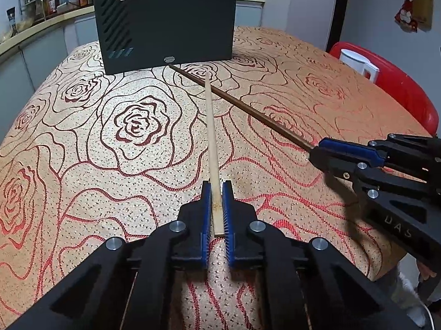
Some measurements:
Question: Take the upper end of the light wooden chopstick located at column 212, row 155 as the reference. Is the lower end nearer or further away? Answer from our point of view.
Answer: nearer

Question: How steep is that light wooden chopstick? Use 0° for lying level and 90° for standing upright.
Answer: 0°

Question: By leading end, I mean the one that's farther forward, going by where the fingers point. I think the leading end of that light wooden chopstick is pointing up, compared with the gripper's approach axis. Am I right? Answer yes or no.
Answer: yes

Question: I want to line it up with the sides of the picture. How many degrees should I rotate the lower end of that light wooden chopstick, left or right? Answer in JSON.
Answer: {"turn": "left", "degrees": 4}

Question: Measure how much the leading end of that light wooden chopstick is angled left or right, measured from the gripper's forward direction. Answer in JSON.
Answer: {"direction": "left", "degrees": 3}

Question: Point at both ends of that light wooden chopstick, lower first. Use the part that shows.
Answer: column 219, row 237 and column 206, row 73

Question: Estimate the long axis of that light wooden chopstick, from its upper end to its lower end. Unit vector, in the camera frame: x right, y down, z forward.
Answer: (0.08, 0.77, -0.64)

